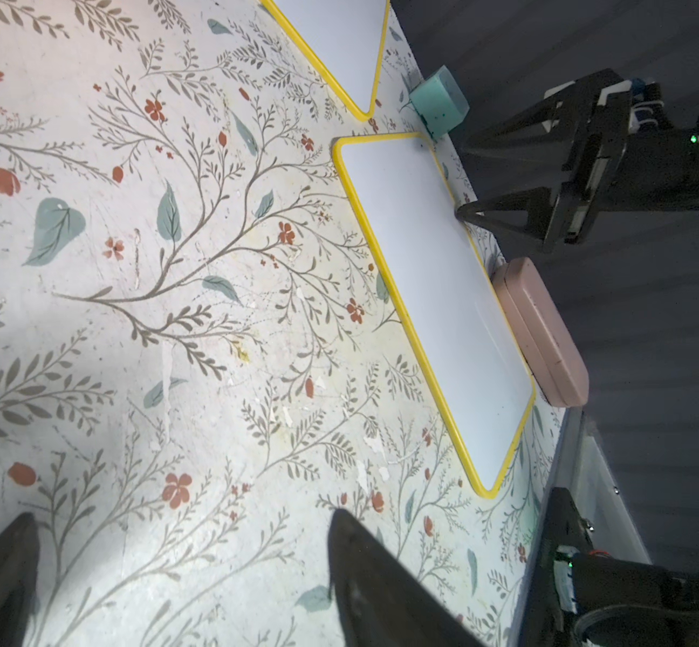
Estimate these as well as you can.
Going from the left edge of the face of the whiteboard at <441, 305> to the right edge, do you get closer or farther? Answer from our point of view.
farther
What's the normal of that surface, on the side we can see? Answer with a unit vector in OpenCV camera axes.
[0.82, -0.26, -0.51]
